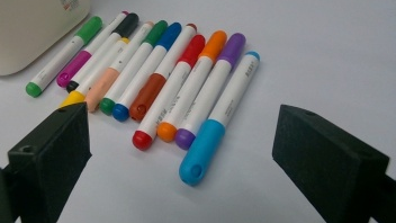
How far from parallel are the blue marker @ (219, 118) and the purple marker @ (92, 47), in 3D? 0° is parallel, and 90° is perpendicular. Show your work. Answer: Ends: upper (255, 52); lower (184, 182)
Axis, lower to upper (right, down, forward): (0.43, -0.70, 0.57)
Other ends: upper (126, 11); lower (57, 84)
Other axis, lower to upper: (0.33, -0.75, 0.58)
Result: 6 degrees
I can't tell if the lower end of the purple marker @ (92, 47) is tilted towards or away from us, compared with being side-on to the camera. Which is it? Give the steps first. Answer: Ends: lower (57, 84); upper (126, 11)
Axis, upper to lower (right, down, forward): (-0.33, 0.75, -0.58)
Result: Towards us
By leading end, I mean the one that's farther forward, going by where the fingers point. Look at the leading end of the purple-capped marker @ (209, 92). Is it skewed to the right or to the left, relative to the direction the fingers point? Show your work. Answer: Ends: upper (242, 34); lower (179, 146)
Axis, lower to upper (right, down, forward): (0.41, -0.72, 0.56)
Fingers: (-0.16, -0.36, 0.92)
Result: To the right
